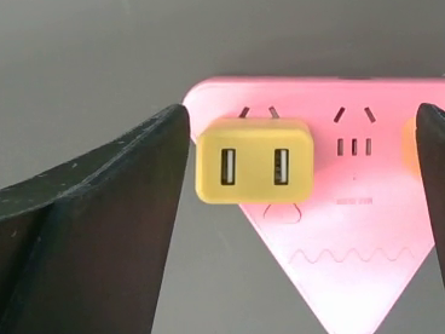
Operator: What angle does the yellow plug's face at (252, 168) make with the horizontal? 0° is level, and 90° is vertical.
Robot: 26°
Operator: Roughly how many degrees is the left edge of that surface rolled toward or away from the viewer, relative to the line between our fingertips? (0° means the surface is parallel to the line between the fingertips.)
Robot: 2° toward
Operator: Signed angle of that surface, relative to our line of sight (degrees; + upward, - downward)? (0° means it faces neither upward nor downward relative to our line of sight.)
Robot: 2
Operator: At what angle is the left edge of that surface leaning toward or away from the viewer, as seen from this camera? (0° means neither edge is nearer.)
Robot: 5° away
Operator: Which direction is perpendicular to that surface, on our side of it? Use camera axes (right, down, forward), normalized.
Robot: (-0.14, -0.04, -0.99)
